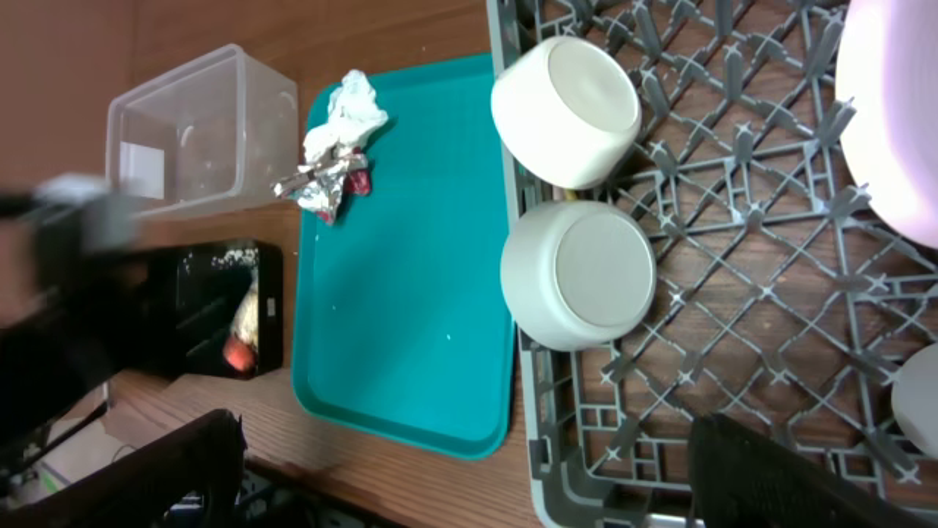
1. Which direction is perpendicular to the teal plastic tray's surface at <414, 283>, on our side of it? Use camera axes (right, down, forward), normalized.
[-0.49, -0.05, -0.87]
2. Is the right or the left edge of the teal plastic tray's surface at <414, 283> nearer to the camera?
right
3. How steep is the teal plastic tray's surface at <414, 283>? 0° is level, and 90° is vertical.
1 deg
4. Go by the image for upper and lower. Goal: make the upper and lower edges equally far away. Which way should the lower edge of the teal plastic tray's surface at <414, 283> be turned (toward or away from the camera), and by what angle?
turn it away from the camera by 1 deg
